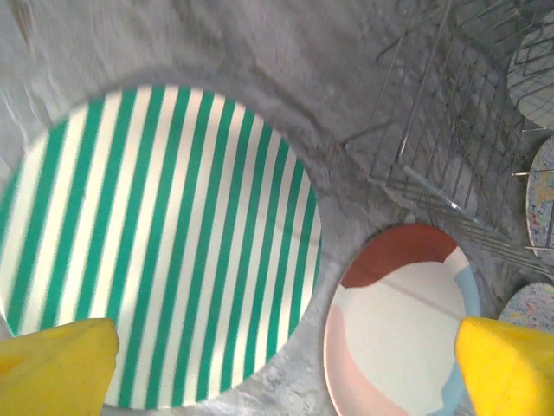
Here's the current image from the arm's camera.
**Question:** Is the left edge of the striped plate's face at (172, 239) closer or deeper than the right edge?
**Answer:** Closer

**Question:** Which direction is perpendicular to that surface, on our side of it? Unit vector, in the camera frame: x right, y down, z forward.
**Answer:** [0.46, -0.03, -0.89]

